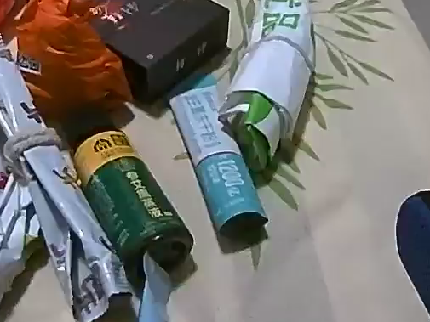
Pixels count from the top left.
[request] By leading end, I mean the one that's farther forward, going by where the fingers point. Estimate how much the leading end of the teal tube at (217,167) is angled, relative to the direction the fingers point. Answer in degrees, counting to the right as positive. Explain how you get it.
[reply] Ends: upper (186,90); lower (248,244)
Axis, lower to upper (right, down, forward): [-0.26, -0.66, 0.70]
Fingers: [-0.07, -0.44, 0.89]
Result: -13
